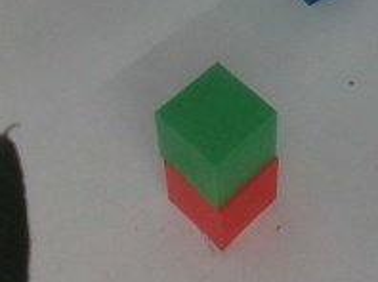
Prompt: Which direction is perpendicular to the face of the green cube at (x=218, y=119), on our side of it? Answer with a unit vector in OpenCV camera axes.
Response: (-0.06, -0.46, -0.89)

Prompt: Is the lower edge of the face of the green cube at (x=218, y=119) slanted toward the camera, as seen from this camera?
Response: Yes.

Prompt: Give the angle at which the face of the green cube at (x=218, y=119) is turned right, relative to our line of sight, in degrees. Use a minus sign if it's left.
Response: -2

